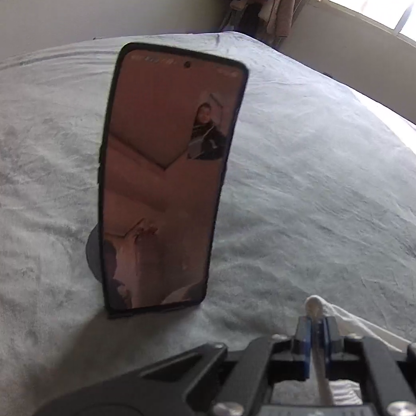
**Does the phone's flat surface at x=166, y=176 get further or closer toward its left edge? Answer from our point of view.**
Closer

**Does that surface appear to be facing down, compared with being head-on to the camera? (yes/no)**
Yes

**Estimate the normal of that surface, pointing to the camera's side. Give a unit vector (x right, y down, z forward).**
x=0.33, y=0.37, z=-0.87

